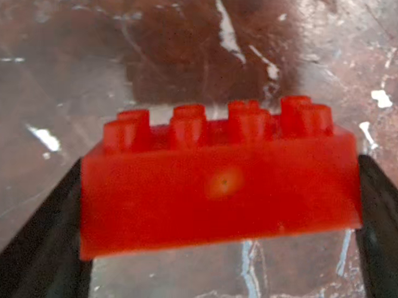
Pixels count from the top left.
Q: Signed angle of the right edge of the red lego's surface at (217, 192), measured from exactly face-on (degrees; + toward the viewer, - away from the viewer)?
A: -4
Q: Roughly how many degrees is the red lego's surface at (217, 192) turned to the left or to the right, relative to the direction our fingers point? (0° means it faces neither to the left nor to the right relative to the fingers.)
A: 5 degrees to the right
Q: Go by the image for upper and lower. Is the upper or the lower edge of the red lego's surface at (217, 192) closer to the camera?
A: the upper edge
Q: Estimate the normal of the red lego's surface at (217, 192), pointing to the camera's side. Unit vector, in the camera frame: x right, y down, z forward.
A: (0.01, 0.27, -0.96)
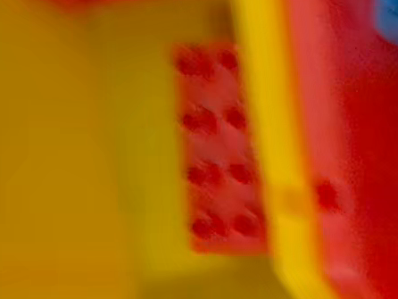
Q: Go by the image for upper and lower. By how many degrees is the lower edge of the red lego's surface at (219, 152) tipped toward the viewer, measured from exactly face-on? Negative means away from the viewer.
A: 13
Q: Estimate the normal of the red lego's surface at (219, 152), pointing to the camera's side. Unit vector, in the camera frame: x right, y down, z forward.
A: (-0.69, -0.17, -0.71)
